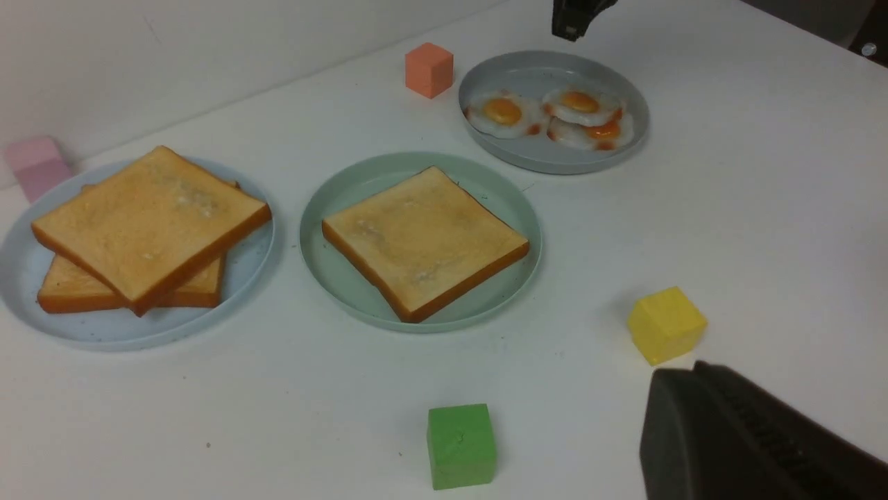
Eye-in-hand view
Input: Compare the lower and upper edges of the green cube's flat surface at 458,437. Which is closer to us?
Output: The lower edge
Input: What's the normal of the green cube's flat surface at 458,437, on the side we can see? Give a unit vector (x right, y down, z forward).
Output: [0.05, -0.70, -0.72]
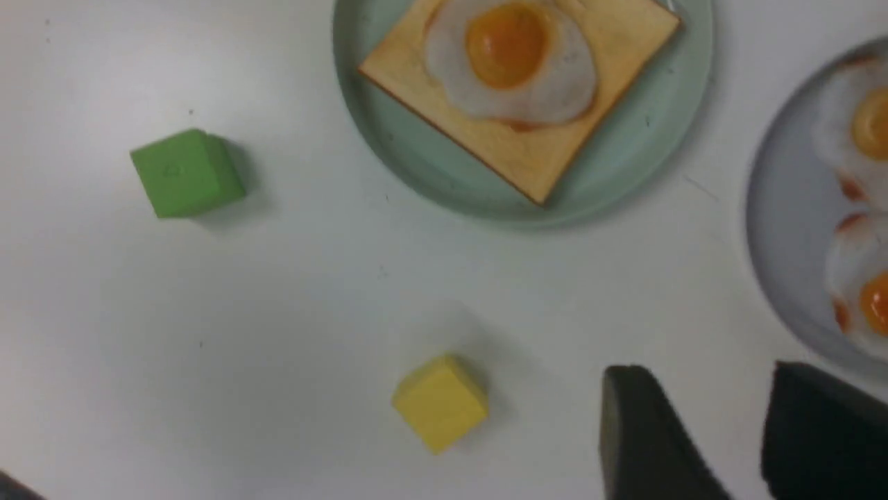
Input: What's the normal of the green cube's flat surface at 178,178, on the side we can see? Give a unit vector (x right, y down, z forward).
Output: [-0.01, 0.03, -1.00]
